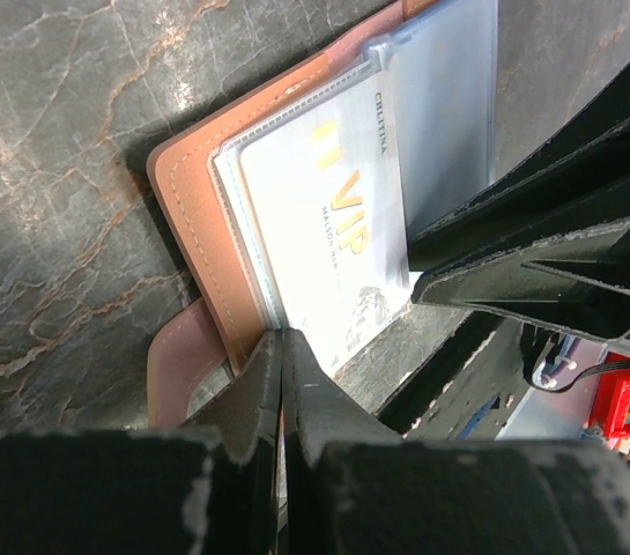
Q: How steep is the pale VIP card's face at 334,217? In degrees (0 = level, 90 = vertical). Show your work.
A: Normal (right, down, forward): x=0.72, y=0.31, z=-0.62
Up: x=0.75, y=0.27, z=-0.60
Result: 3 degrees
